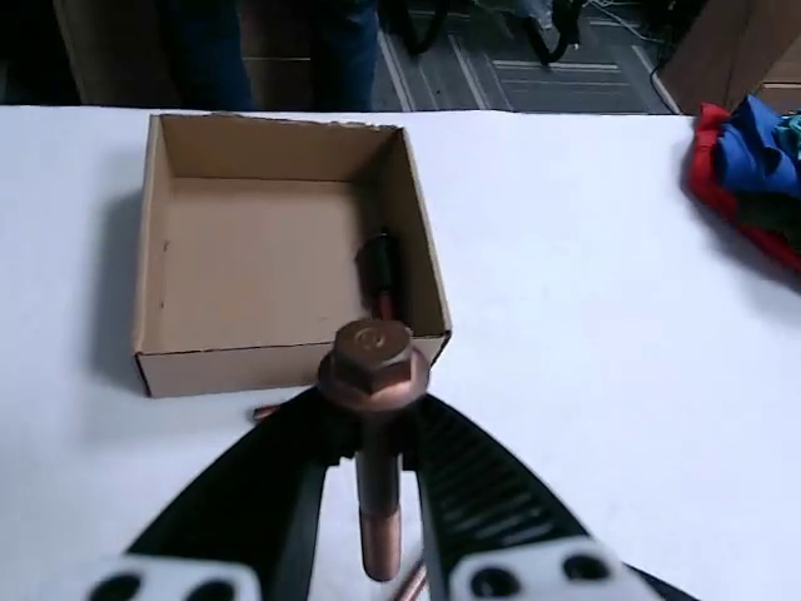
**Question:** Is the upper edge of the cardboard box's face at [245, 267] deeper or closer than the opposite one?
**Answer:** deeper

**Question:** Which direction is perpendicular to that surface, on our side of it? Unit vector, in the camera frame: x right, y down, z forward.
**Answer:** [0.22, -0.52, -0.83]

